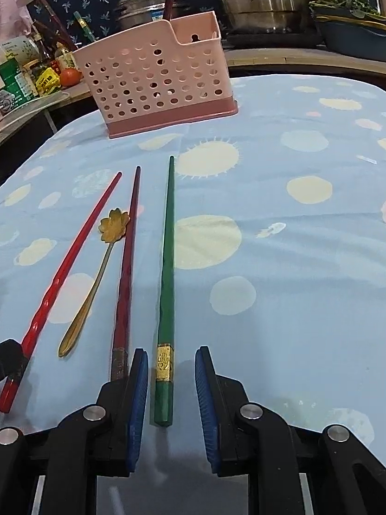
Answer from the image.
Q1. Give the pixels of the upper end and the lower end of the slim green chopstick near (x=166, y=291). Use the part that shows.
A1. (x=171, y=156) and (x=162, y=426)

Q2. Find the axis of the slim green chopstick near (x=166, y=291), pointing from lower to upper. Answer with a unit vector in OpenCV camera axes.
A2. (-0.03, -0.70, 0.71)

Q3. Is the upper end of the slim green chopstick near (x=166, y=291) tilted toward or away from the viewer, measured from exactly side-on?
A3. away

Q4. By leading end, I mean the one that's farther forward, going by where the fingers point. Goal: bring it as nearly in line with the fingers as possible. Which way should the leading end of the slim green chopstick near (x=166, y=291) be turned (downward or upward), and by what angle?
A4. turn it 36° down

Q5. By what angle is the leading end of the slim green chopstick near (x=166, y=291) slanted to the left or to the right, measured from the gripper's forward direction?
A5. 1° right

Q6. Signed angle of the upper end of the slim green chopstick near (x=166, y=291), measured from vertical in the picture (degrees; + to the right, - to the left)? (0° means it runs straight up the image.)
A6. 2

